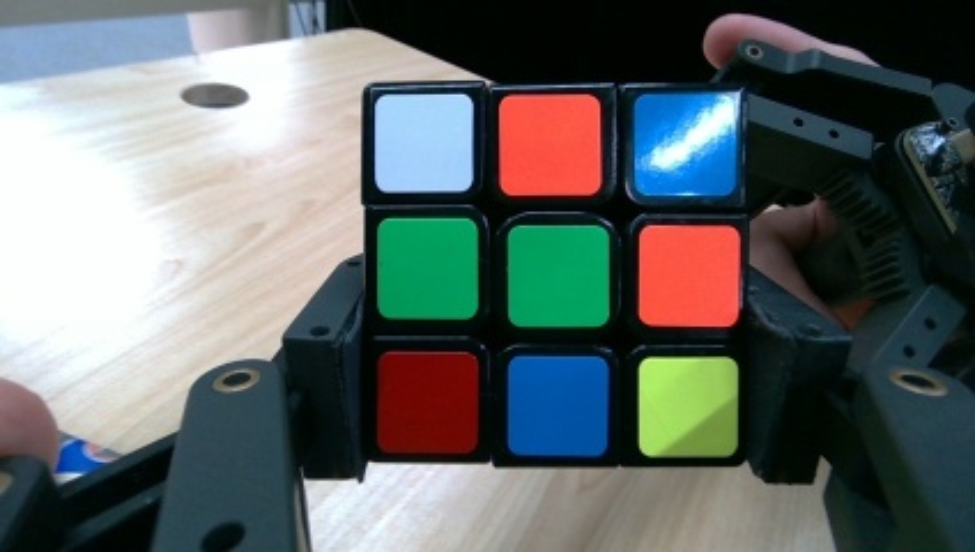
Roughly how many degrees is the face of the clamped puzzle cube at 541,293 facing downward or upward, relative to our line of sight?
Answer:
Down by 2°.
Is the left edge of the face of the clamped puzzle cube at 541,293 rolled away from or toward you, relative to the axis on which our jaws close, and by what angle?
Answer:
Away by 3°.
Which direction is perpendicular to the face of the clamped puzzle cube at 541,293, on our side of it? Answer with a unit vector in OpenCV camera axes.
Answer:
[-0.05, 0.01, -1.00]
